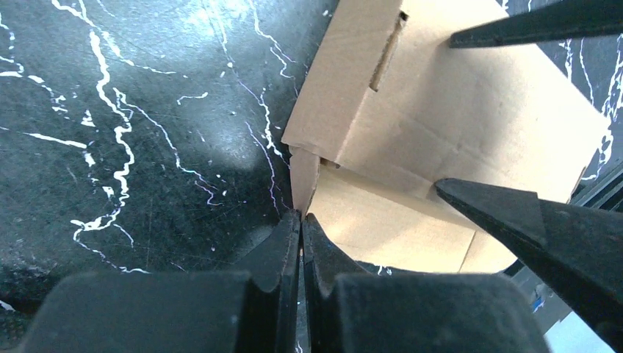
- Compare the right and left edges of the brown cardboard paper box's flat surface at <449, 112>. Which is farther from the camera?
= Right.
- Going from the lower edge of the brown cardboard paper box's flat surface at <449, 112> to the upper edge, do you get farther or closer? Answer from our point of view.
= Closer.
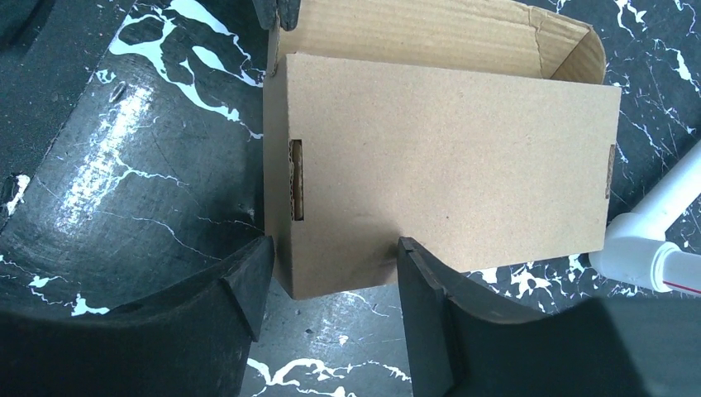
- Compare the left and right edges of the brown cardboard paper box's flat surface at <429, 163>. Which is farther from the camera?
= Right.
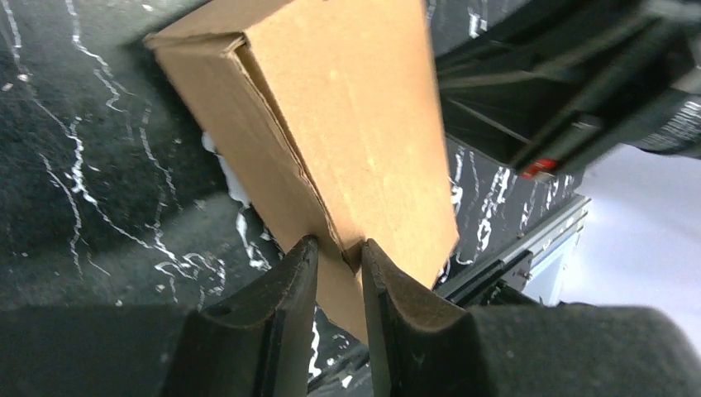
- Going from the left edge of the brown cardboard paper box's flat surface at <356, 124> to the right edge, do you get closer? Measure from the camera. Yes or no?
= No.
